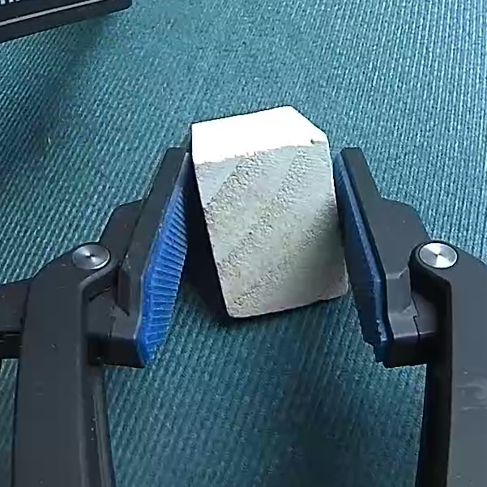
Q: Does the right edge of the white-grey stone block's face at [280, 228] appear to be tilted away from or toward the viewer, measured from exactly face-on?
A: away
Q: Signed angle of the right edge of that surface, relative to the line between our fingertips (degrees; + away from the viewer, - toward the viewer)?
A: 7
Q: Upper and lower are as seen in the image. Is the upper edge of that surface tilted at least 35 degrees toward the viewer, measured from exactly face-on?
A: no
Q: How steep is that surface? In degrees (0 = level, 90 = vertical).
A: 37 degrees
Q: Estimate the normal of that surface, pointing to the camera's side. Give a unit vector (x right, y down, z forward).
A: [0.08, 0.31, -0.95]
